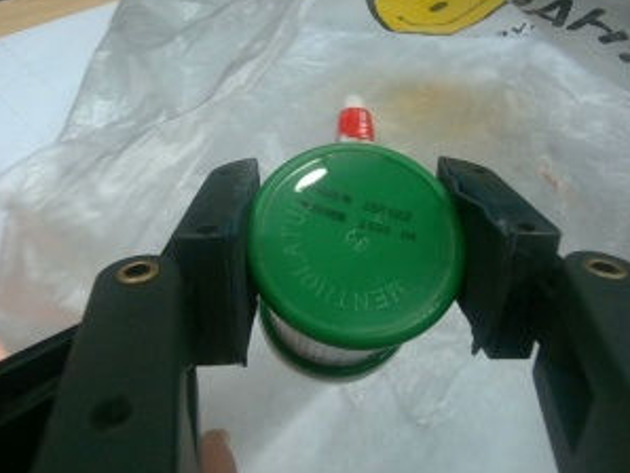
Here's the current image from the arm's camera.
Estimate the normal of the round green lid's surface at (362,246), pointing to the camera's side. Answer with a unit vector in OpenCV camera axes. x=0.05, y=-0.36, z=-0.93
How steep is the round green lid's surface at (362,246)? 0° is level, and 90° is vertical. 15 degrees
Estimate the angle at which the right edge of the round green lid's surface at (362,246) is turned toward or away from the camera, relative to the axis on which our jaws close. 4 degrees away
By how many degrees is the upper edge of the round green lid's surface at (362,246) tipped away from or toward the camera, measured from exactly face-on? 20 degrees away
